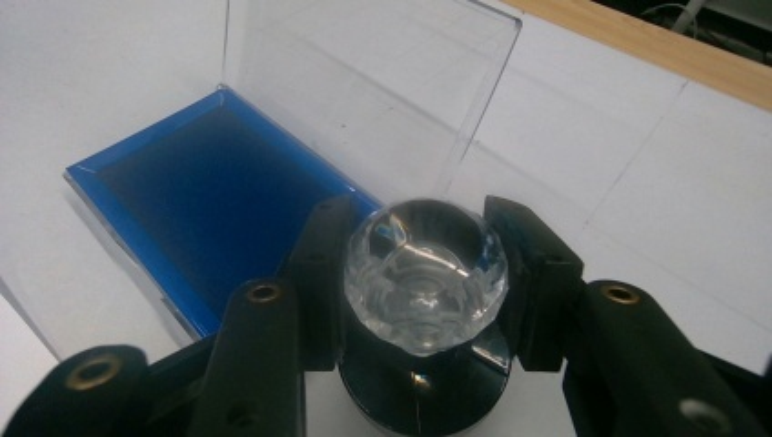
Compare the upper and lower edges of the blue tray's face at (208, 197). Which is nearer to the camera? lower
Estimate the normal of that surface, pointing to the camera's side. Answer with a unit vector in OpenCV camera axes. (0.03, -0.57, -0.82)
